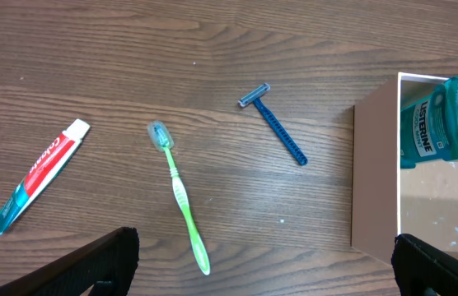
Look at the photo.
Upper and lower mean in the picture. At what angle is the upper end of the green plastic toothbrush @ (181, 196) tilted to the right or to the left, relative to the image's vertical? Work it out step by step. Ends: upper (157, 120); lower (207, 275)
Result: left by 18 degrees
